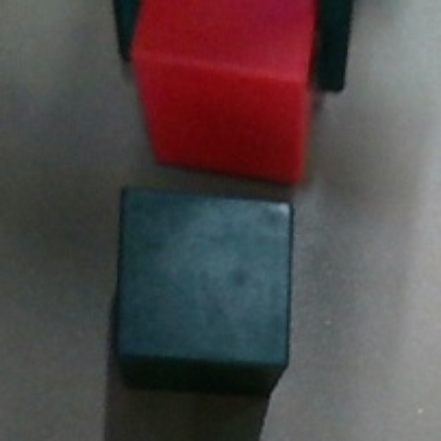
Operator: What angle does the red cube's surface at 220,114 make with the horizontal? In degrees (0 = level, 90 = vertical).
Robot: 86 degrees
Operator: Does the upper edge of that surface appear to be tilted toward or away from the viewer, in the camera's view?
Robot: toward
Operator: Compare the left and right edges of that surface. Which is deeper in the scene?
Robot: left
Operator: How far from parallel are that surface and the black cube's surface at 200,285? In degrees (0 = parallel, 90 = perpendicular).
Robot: 84 degrees
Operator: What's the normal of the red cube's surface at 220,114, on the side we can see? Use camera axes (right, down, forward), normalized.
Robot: x=-0.09, y=0.90, z=-0.43
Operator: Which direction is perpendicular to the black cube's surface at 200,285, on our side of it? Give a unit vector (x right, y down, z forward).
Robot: x=0.04, y=-0.33, z=-0.94
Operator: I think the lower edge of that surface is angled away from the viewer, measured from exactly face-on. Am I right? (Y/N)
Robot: N
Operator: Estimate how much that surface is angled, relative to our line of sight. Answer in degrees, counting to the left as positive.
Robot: -1
